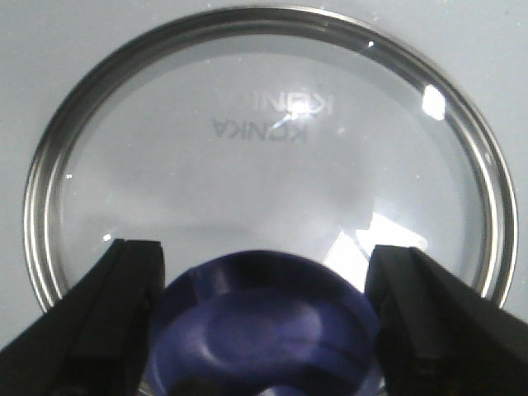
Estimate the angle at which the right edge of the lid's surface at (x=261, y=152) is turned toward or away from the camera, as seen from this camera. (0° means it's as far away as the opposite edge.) toward by 3°
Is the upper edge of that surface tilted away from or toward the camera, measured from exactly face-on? toward
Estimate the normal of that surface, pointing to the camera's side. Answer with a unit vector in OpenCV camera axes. [-0.04, 0.34, -0.94]
